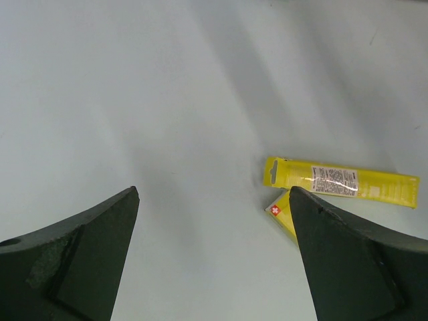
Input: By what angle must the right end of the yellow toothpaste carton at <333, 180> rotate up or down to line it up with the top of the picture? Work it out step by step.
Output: Ends: right <418, 193>; left <265, 169>
Result: Turn it 9° up.
